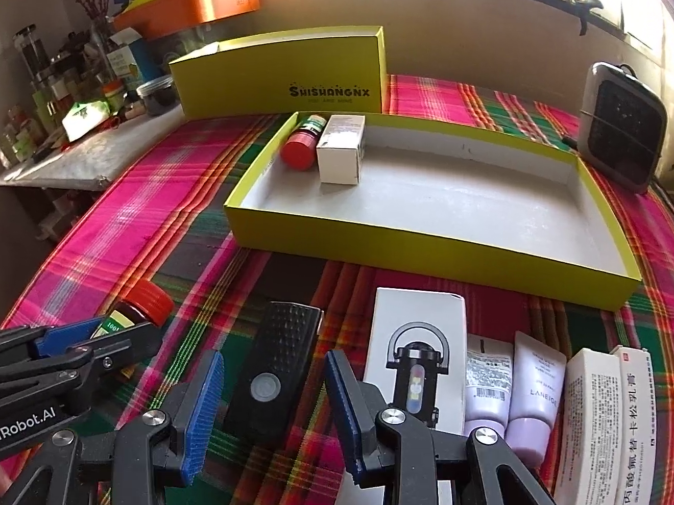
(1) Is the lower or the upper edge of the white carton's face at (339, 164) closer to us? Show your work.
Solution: Normal (right, down, forward): x=-0.16, y=0.68, z=-0.72
Result: upper
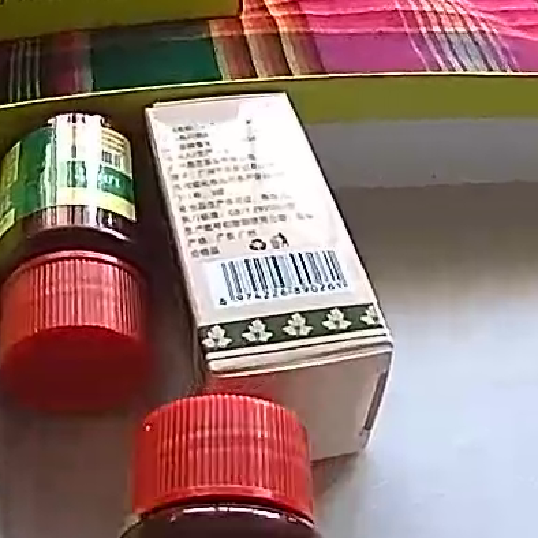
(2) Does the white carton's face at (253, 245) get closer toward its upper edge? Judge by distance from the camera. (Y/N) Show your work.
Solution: Normal (right, down, forward): x=0.08, y=-0.68, z=-0.73
Result: N
